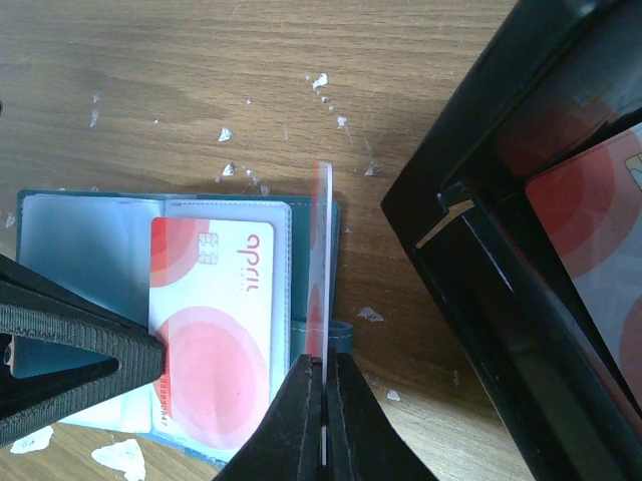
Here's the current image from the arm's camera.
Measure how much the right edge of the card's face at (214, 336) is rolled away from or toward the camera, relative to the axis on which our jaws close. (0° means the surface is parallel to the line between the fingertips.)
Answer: Toward by 24 deg
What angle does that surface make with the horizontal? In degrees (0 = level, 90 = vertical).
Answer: 5 deg
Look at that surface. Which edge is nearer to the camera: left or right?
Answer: Right
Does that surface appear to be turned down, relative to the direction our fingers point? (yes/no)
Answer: No
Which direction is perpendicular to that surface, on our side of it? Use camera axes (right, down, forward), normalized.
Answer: x=-0.41, y=0.03, z=-0.91
